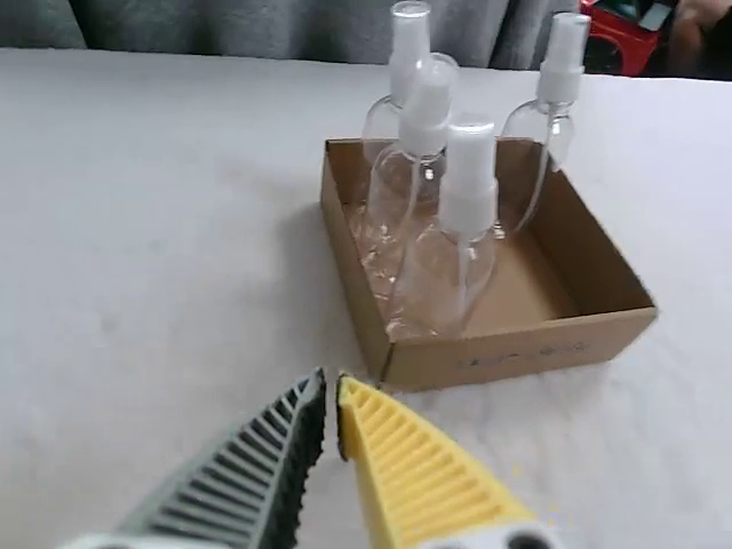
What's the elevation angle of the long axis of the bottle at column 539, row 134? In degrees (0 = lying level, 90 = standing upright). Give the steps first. Ends: upper column 578, row 14; lower column 505, row 239
Axis, lower to upper (right, down, forward): [-0.02, -0.58, -0.82]
Up: [0.14, -0.62, -0.77]
Result: 80 degrees
